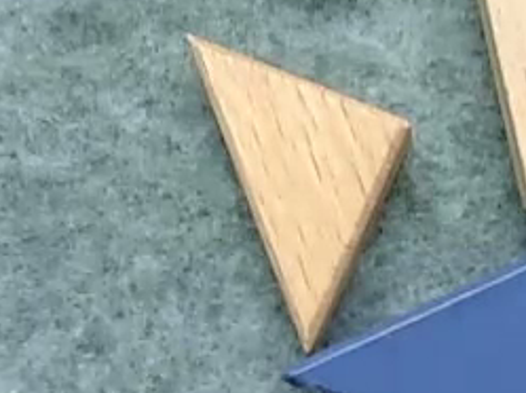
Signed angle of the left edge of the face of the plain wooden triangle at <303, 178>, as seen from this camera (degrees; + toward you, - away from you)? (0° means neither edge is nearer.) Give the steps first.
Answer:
Normal (right, down, forward): (-0.12, -0.18, -0.98)
Result: -4
